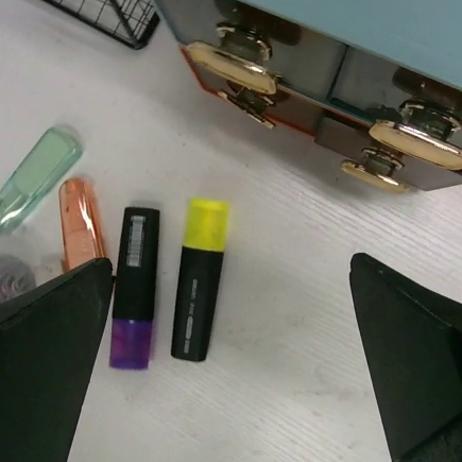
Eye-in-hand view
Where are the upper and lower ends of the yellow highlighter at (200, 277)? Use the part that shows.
(211, 199) and (188, 360)
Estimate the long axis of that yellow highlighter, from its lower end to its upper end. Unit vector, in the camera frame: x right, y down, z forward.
(0.14, -0.99, -0.06)
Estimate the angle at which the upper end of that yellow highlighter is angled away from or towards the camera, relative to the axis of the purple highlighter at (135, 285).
Towards by 5°.
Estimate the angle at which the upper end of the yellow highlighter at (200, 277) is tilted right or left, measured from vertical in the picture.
Right by 8°.
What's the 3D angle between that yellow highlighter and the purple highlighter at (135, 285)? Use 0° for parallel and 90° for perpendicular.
6°.
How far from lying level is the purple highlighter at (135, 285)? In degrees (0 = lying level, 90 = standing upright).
3°.
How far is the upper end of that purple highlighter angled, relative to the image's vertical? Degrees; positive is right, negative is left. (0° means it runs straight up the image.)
6
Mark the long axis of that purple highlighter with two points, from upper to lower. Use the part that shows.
(143, 208) and (127, 368)
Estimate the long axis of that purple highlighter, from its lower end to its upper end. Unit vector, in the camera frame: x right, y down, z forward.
(0.09, -1.00, 0.03)
